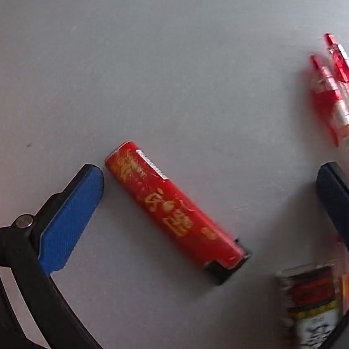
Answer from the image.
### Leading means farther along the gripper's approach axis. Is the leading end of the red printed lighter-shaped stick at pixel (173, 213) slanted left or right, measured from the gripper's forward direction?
Left

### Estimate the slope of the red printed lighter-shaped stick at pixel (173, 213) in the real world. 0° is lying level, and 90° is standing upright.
1°

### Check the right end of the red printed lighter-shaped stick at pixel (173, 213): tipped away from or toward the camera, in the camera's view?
Toward the camera

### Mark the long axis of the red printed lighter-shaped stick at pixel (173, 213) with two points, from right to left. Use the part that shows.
(237, 270) and (115, 150)

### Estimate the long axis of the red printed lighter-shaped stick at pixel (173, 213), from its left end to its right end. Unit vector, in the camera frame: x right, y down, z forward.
(0.68, 0.67, -0.31)

